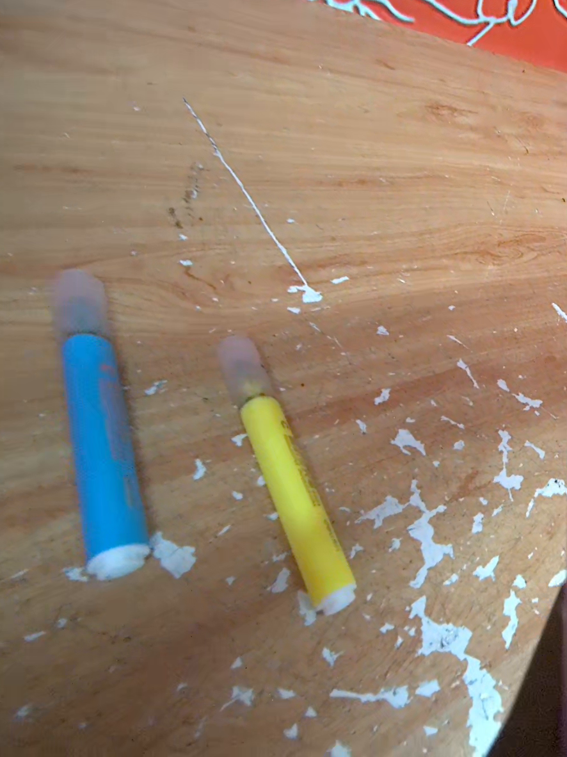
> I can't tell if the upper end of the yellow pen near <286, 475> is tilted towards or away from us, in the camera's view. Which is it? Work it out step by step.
Ends: upper <227, 337>; lower <342, 608>
Axis, lower to upper (right, down, forward): (-0.31, -0.78, 0.54)
Result: away
